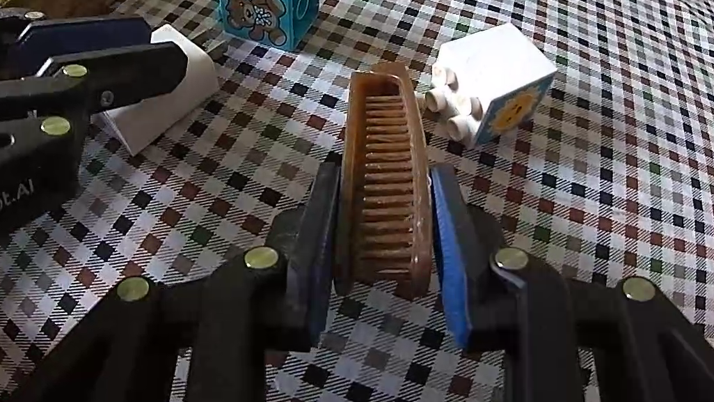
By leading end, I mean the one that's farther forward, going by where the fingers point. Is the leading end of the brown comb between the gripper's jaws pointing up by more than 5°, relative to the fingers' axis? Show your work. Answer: Ends: upper <382, 63>; lower <385, 299>
Axis, lower to upper (right, down, forward): (0.03, -0.82, 0.57)
Fingers: (0.05, -0.54, 0.84)
Result: Yep
